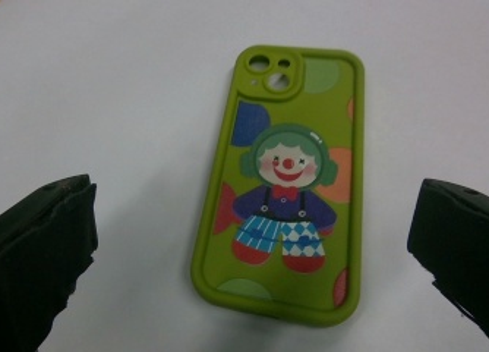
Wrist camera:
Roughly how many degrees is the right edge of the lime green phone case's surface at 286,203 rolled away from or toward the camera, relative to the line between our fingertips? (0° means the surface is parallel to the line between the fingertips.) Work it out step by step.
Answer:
Normal (right, down, forward): (-0.04, -0.40, -0.91)
Line between the fingertips: (1.00, 0.00, 0.07)
Result: Toward the camera by 6°
